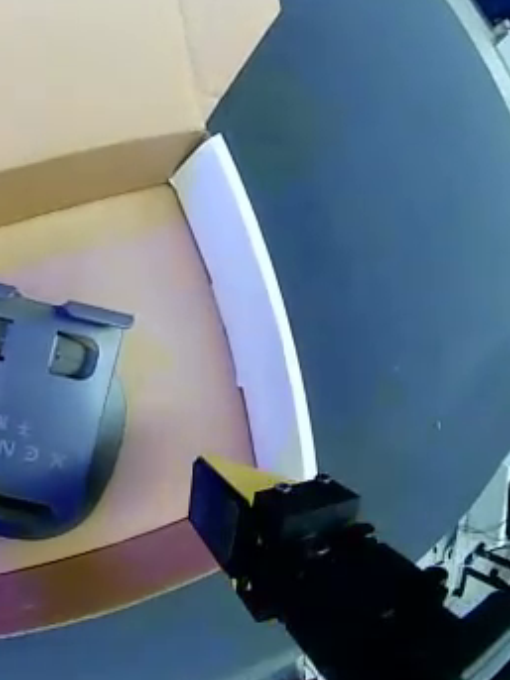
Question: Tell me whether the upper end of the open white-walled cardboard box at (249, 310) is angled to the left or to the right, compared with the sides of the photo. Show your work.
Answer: Ends: upper (192, 145); lower (285, 481)
Result: to the left

